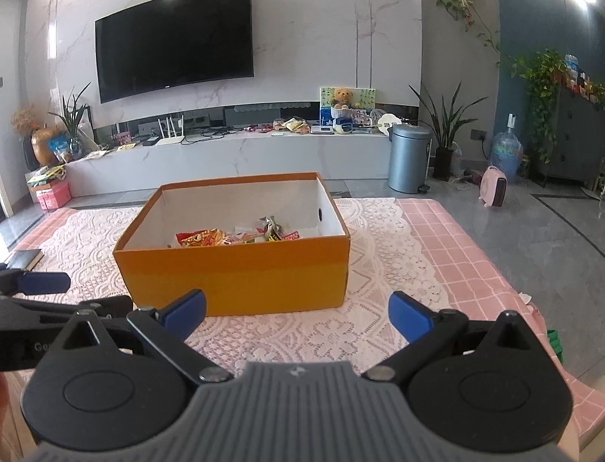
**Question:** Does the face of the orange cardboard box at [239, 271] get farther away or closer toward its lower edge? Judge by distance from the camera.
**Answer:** Farther away

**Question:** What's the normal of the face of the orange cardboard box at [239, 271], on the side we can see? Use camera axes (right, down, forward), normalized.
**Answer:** (0.12, 0.51, -0.85)

